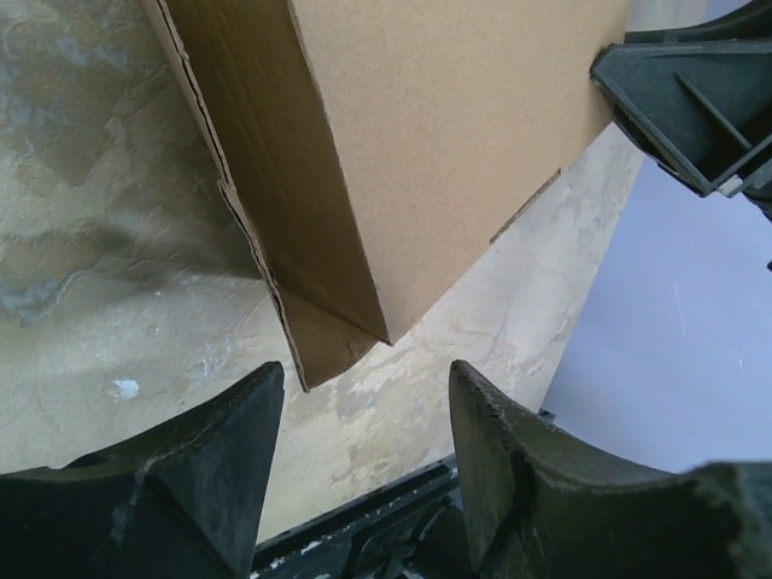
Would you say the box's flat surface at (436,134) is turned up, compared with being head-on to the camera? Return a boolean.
False
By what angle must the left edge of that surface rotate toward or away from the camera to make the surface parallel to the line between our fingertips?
Turn it 48 deg away from the camera
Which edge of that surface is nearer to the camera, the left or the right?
The left edge
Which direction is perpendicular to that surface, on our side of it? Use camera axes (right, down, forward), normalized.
(0.74, 0.33, -0.59)
